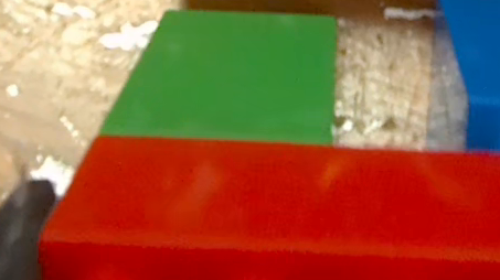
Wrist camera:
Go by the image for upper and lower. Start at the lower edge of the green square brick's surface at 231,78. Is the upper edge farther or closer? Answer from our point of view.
farther
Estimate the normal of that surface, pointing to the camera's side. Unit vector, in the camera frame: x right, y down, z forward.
x=0.02, y=-0.84, z=-0.54
